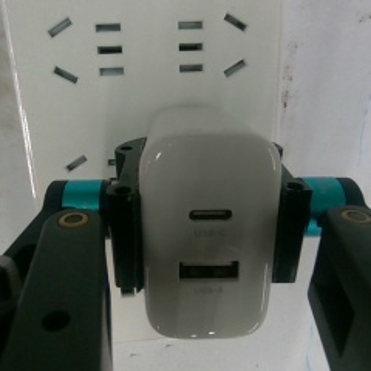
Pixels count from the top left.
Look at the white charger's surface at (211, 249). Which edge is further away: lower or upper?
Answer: Lower
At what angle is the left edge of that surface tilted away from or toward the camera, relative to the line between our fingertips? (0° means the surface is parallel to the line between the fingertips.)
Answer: Toward by 3°
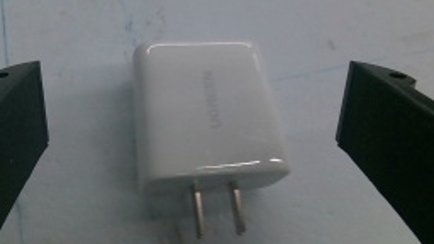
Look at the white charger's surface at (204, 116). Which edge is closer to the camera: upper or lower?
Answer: Lower
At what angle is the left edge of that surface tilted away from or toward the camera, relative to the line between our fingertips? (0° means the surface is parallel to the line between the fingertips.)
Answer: Toward by 5°
